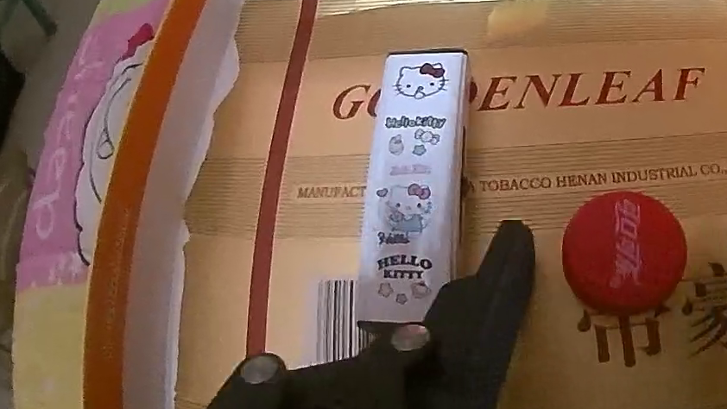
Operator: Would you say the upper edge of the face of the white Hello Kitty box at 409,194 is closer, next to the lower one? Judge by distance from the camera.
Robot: no
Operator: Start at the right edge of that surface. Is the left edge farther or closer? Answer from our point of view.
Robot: farther
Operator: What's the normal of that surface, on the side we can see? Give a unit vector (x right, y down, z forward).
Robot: (-0.32, -0.38, -0.87)
